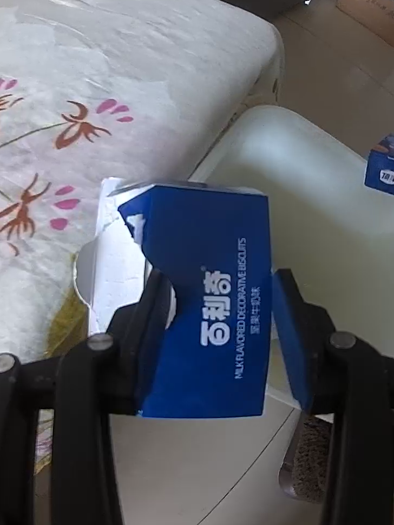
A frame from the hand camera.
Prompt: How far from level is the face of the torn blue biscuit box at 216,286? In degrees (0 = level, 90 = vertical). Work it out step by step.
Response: Normal (right, down, forward): (0.12, -0.15, -0.98)
Up: (0.16, -0.30, -0.94)
Result: 10 degrees

